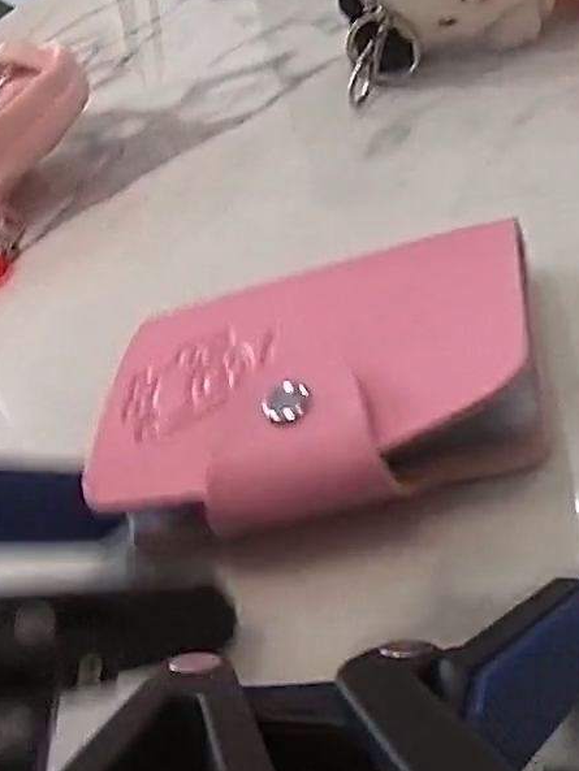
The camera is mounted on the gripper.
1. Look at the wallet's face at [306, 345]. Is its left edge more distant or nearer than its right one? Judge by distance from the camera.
More distant.
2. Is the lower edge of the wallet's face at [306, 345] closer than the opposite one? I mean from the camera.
Yes.
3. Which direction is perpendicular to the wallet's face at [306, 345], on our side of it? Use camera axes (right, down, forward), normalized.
x=-0.37, y=-0.72, z=-0.59
